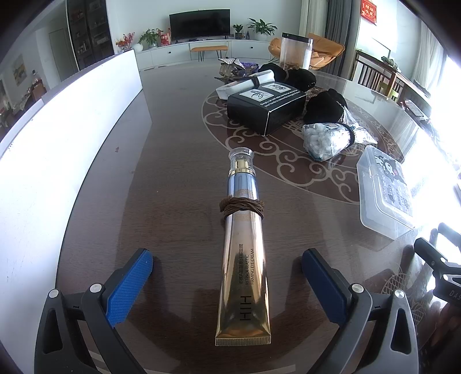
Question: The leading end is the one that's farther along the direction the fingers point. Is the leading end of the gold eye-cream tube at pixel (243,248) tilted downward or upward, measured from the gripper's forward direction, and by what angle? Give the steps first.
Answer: Ends: upper (239,147); lower (244,346)
Axis, lower to upper (right, down, forward): x=0.00, y=-0.78, z=0.62
Fingers: x=-0.04, y=-0.20, z=0.98
Result: 40° upward

